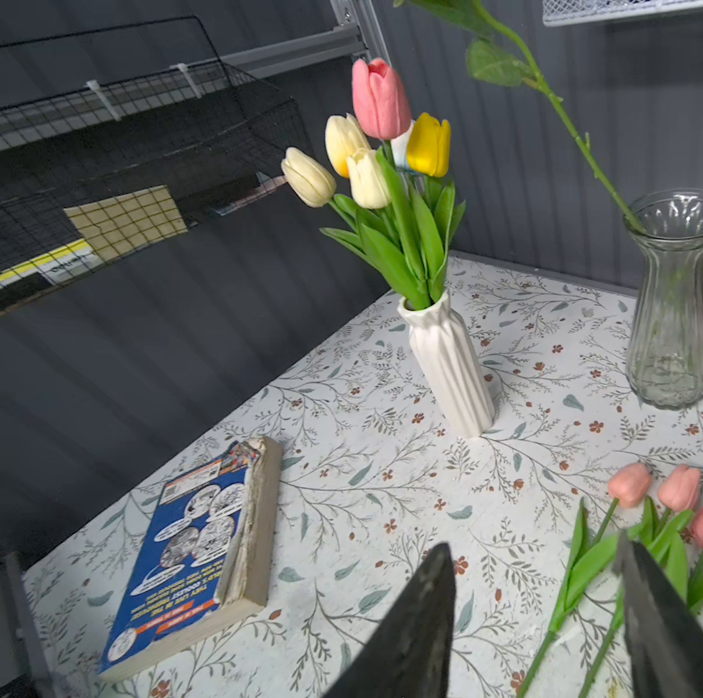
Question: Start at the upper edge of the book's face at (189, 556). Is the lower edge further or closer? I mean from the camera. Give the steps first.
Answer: Normal (right, down, forward): (-0.48, -0.71, -0.51)
Result: Closer.

